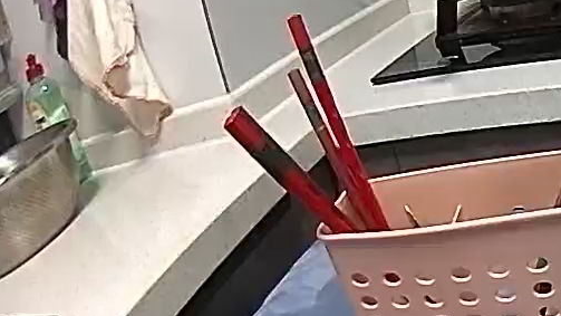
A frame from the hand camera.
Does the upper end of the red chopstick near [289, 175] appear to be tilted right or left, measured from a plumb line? Left.
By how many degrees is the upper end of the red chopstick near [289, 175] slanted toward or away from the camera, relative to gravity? Toward by 11°.
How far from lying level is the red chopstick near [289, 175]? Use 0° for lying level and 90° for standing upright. 66°.
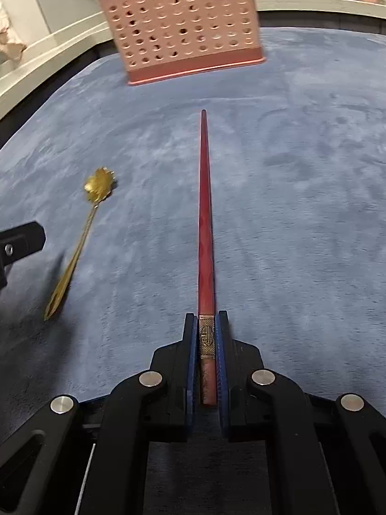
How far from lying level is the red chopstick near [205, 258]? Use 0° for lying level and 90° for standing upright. 3°.
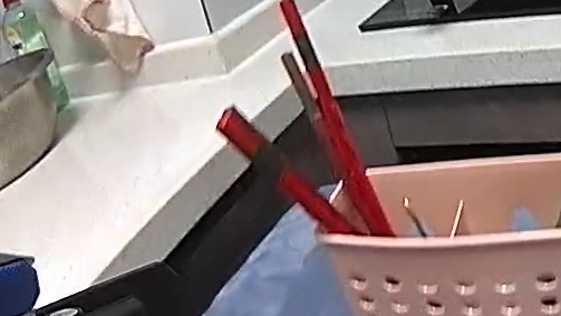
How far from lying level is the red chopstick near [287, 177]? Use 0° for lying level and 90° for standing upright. 67°.
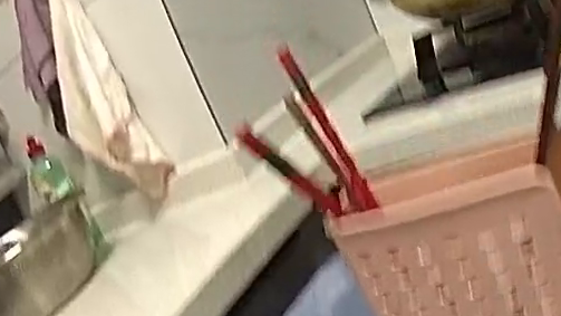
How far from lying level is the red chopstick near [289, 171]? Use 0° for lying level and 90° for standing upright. 66°.
